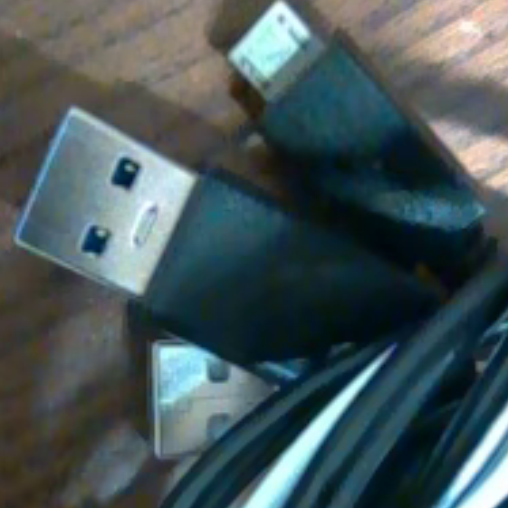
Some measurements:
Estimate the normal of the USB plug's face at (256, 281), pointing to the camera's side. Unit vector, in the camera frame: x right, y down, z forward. (0.25, 0.09, -0.96)
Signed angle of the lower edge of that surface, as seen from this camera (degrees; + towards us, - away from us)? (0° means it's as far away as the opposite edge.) -7
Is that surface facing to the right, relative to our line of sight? Yes
